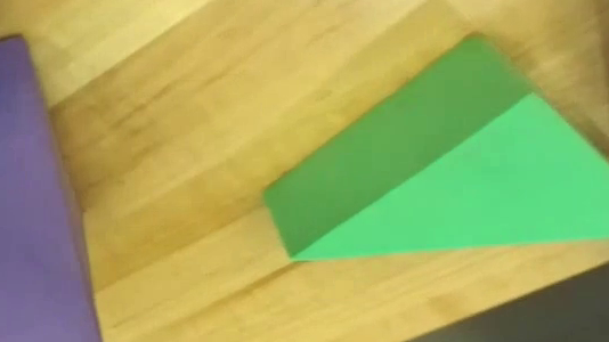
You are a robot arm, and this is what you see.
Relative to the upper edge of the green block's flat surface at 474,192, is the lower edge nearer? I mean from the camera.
no
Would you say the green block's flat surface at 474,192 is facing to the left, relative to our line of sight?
no
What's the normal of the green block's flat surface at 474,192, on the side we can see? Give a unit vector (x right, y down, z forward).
[0.43, 0.47, -0.77]
